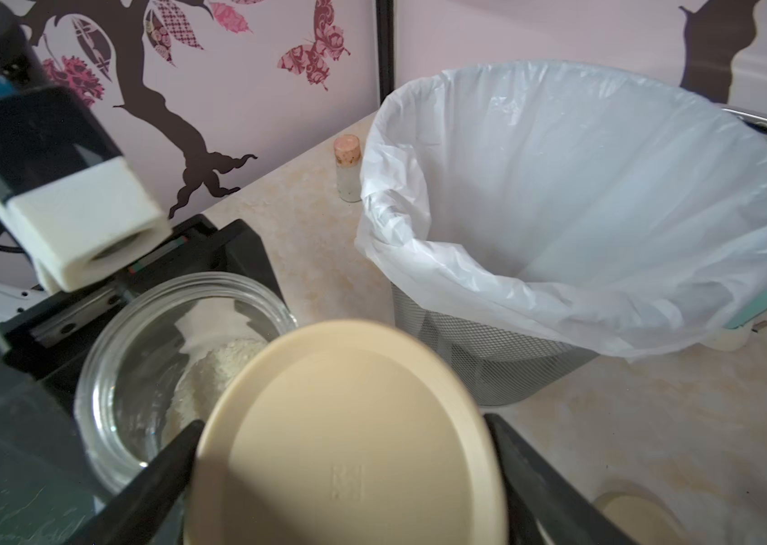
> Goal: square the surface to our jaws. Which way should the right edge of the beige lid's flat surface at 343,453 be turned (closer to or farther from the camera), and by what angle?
Turn it closer to the camera by 3 degrees
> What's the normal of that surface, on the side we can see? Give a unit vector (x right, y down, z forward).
x=0.16, y=-0.38, z=-0.91
